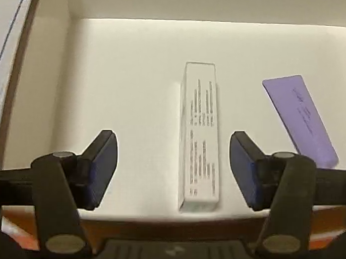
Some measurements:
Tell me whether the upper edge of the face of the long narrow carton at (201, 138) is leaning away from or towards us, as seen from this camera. Away.
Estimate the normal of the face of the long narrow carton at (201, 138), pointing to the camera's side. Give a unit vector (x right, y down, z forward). x=0.05, y=-0.44, z=-0.90
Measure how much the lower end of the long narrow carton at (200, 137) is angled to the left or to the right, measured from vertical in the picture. Left by 1 degree.
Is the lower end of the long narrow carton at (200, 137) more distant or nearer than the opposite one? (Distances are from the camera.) Nearer.
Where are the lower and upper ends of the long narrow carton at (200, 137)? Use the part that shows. (198, 212) and (200, 62)
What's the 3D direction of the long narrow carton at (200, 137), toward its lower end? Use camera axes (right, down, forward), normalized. x=-0.05, y=0.90, z=-0.44
